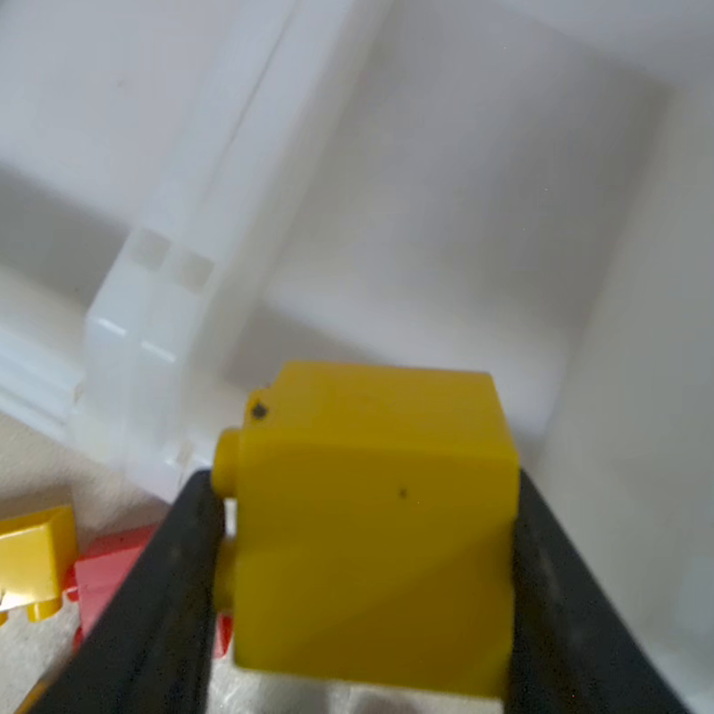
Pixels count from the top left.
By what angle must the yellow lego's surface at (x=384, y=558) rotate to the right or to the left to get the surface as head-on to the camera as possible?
turn it to the right by 1 degree
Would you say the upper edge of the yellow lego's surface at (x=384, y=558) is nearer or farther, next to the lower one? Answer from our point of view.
nearer
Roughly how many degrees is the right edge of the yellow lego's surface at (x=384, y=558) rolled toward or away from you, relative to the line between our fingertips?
toward me by 3 degrees
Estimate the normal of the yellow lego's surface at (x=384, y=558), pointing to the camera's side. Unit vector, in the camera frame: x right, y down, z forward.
x=-0.05, y=0.24, z=-0.97
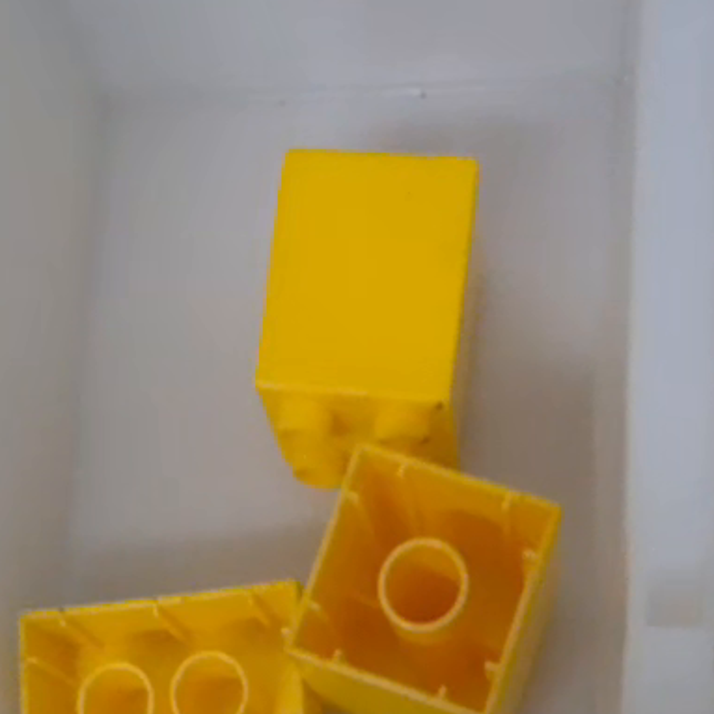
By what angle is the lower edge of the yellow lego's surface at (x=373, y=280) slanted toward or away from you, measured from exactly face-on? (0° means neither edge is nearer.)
toward me by 28 degrees
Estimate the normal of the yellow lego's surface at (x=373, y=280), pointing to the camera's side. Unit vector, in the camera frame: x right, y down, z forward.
x=-0.13, y=-0.42, z=-0.90
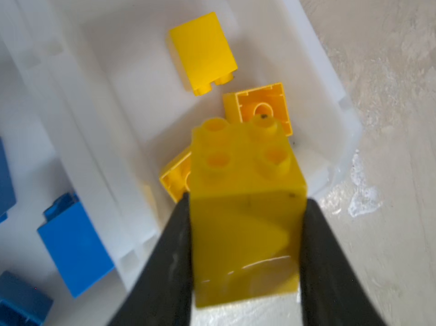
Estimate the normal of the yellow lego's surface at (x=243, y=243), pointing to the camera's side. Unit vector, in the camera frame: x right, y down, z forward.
x=0.02, y=0.51, z=-0.86
